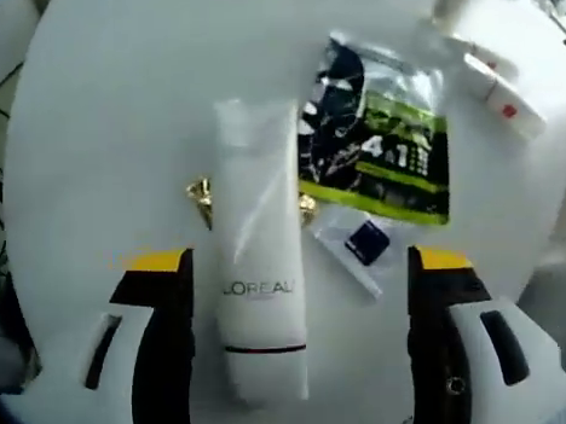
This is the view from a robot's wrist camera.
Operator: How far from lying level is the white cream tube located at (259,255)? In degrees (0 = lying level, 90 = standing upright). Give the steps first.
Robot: Ends: lower (273,403); upper (255,101)
Axis, upper to lower (right, down, forward): (0.07, 0.95, -0.32)
Up: (0.02, -0.23, -0.97)
Result: 5°
